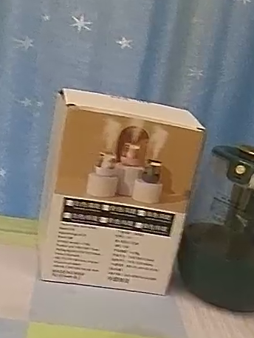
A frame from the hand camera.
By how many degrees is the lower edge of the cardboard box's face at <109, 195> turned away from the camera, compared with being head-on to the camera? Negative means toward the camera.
16
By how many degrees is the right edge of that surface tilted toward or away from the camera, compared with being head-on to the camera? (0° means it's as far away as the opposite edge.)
7° away from the camera.
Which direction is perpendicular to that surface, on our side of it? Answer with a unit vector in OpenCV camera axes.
(0.14, 0.22, -0.96)
